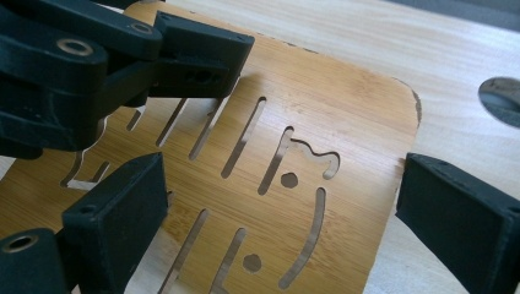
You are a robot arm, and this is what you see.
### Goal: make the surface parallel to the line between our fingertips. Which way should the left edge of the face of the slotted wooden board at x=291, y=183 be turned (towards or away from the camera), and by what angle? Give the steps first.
Normal (right, down, forward): (-0.09, -0.27, -0.96)
Line between the fingertips: (1.00, 0.01, 0.01)
Result: turn it 6 deg towards the camera

